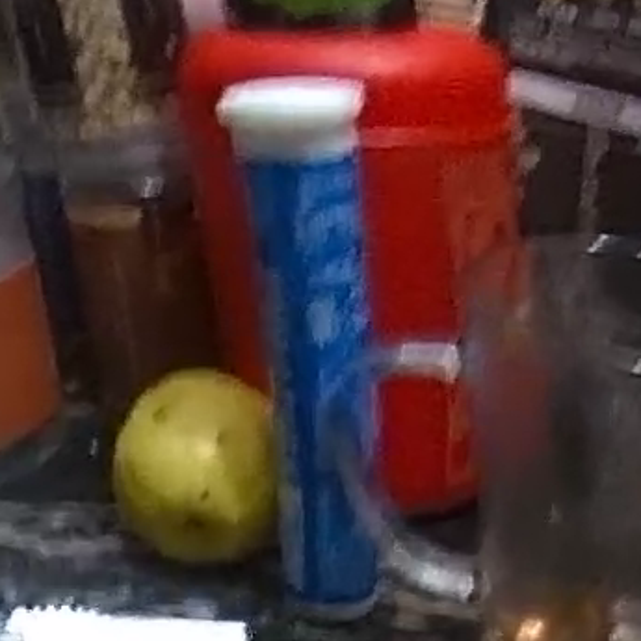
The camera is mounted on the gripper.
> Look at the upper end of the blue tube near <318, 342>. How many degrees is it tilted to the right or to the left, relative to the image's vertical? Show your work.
Ends: upper <282, 77>; lower <334, 612>
Result: 6 degrees left
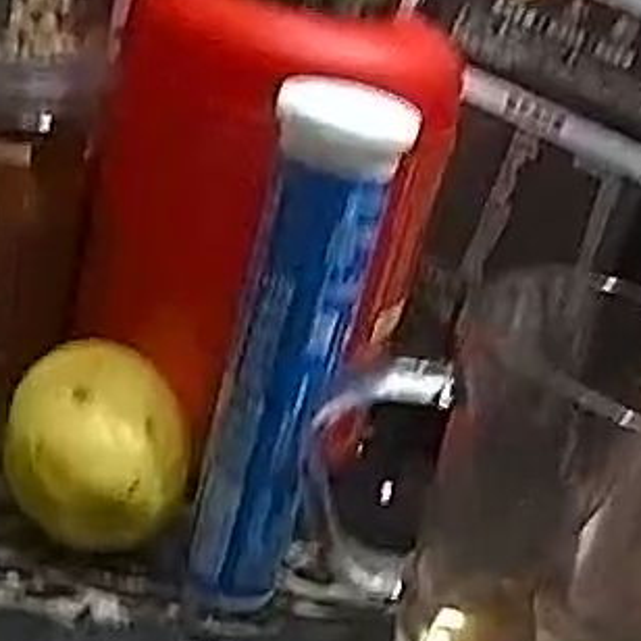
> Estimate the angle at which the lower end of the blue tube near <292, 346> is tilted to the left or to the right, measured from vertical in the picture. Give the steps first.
Ends: lower <218, 610>; upper <361, 83>
Result: 15 degrees left
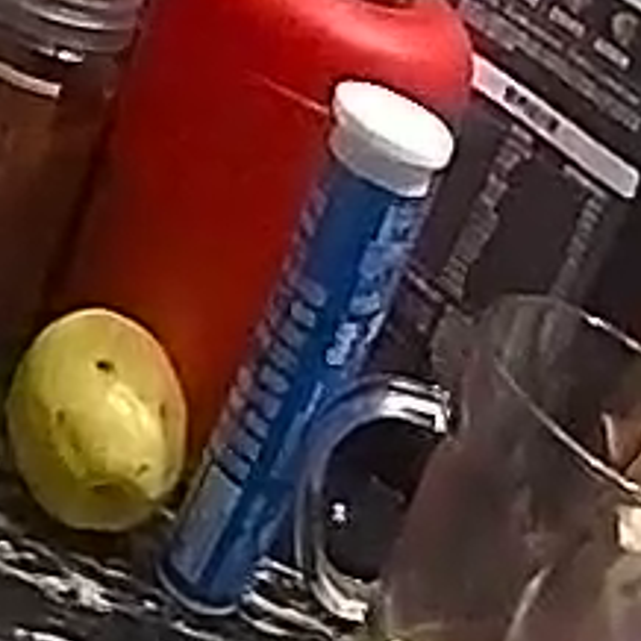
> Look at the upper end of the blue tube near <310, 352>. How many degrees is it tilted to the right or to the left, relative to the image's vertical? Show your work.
Ends: upper <408, 89>; lower <194, 607>
Result: 22 degrees right
